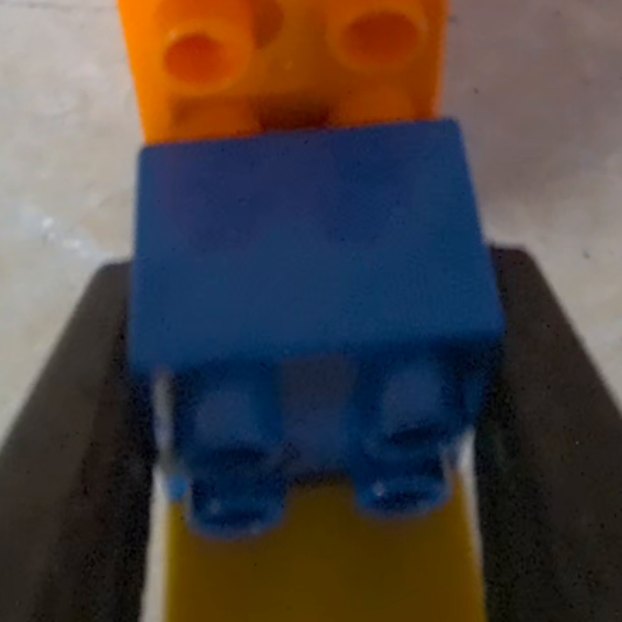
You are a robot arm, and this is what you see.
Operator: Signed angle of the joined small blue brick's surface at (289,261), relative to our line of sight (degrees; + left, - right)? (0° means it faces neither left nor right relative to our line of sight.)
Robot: 1
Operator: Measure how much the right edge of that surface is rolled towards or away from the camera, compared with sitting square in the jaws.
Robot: Towards the camera by 1°
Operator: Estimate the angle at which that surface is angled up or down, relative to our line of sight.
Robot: Up by 28°
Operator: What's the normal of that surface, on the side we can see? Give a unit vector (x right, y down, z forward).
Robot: [0.00, -0.43, -0.90]
